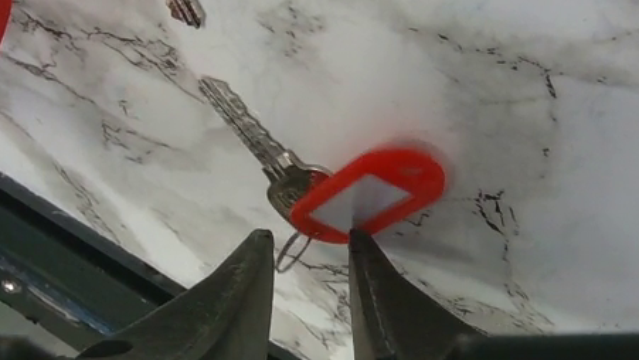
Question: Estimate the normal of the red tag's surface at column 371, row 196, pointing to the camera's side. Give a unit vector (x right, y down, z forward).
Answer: (-0.41, 0.65, -0.64)

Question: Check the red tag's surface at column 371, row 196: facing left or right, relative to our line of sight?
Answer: left

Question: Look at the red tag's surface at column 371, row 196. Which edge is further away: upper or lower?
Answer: lower

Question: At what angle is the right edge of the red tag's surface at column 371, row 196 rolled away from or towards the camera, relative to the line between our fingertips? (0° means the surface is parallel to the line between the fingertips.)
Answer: towards by 24°

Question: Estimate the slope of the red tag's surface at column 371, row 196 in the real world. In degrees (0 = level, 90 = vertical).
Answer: 2°

